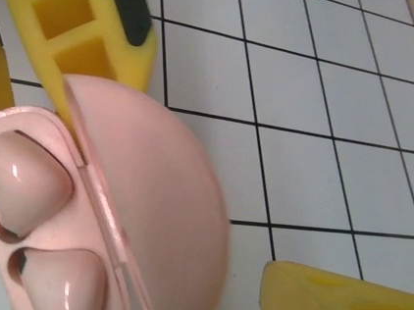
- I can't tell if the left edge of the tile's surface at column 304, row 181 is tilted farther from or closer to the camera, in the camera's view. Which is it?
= closer
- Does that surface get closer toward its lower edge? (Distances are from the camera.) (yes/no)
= yes
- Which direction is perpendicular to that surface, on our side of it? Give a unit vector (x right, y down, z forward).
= x=0.54, y=-0.31, z=-0.78
